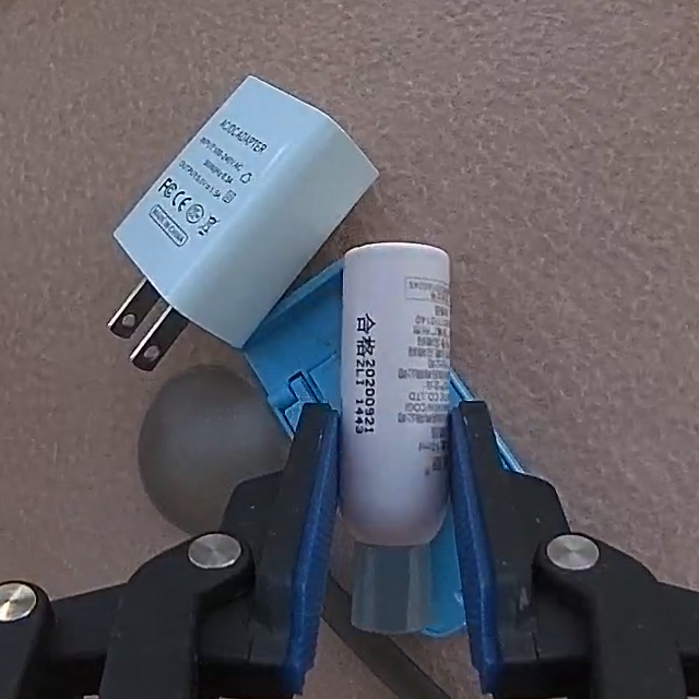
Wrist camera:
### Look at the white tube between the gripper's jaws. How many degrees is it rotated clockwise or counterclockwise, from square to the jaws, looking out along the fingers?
0 degrees

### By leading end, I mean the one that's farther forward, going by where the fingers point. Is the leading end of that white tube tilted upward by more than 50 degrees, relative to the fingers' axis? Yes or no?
yes

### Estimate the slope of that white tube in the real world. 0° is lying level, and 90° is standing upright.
3 degrees

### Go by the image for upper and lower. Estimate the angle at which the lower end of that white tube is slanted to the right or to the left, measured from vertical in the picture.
0 degrees

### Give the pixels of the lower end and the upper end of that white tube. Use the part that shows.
[394, 546] and [393, 242]

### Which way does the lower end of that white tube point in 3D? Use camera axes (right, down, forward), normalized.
x=0.00, y=1.00, z=-0.04

